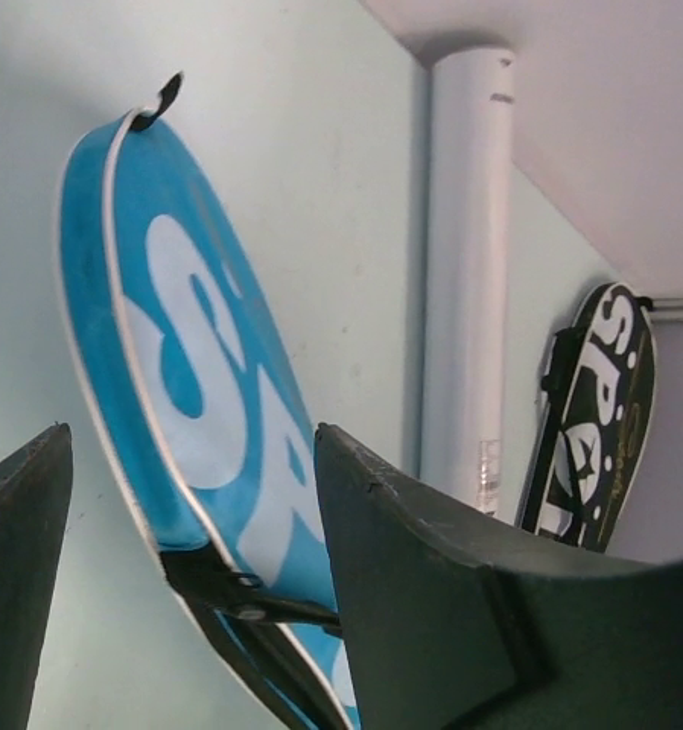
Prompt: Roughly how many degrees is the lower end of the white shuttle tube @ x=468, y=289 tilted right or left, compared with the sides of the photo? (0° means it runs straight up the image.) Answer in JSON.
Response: {"direction": "left", "degrees": 1}

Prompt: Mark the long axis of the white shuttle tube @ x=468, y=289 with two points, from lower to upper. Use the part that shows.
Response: x=463, y=510 and x=471, y=49

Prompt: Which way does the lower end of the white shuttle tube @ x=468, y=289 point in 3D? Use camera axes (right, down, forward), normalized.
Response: [-0.01, 1.00, 0.04]

